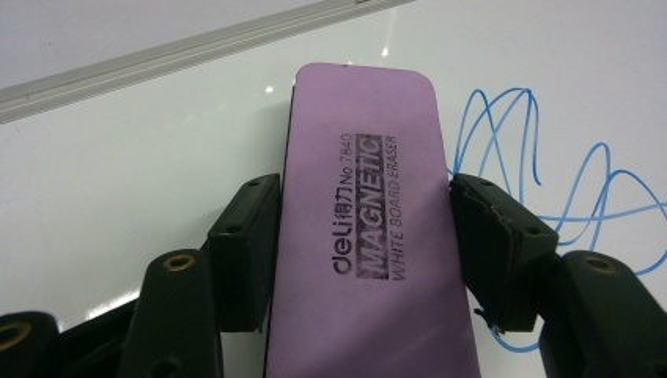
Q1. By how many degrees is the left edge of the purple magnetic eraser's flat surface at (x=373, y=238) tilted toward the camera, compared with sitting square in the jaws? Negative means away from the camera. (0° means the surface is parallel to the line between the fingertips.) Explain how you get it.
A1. Normal (right, down, forward): [0.08, -0.42, -0.90]
Line between the fingertips: [1.00, 0.01, 0.00]
Result: 4

